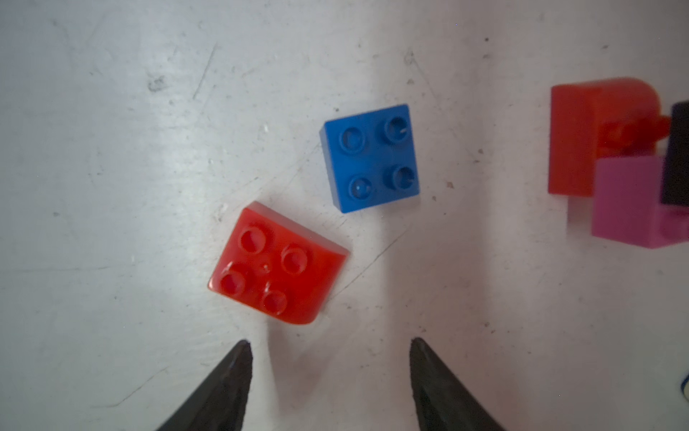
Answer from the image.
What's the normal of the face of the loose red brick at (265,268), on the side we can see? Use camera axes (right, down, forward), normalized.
x=0.22, y=0.18, z=-0.96
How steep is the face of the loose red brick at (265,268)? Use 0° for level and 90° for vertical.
2°
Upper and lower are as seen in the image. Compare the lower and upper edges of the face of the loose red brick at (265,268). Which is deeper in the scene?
Lower
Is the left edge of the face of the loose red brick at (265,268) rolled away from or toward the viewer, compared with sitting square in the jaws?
Toward
